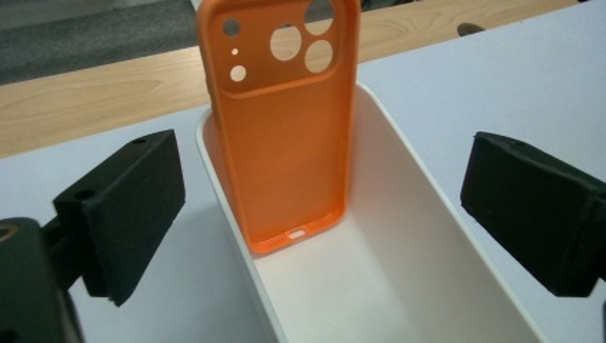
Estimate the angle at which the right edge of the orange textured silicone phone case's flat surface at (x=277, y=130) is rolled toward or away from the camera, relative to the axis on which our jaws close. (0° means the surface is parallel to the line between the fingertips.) away by 24 deg
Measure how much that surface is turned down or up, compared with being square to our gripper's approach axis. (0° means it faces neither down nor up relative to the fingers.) down by 17 deg
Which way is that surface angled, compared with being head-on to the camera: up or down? down
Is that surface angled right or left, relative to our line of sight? right
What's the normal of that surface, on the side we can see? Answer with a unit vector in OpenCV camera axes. [0.41, 0.52, -0.75]
